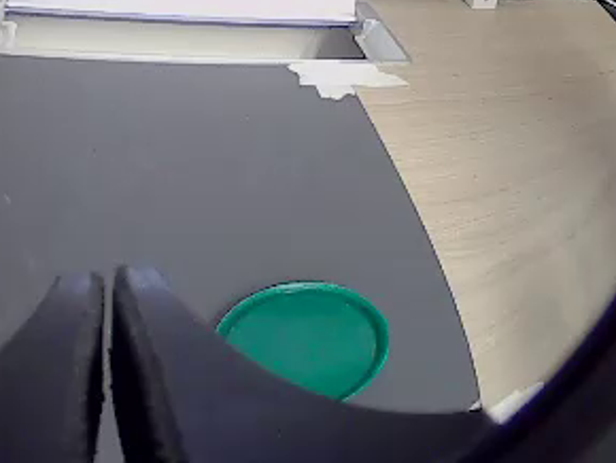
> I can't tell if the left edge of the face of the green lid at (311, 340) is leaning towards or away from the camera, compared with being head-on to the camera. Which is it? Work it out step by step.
Normal (right, down, forward): (0.23, -0.64, -0.73)
Result: towards
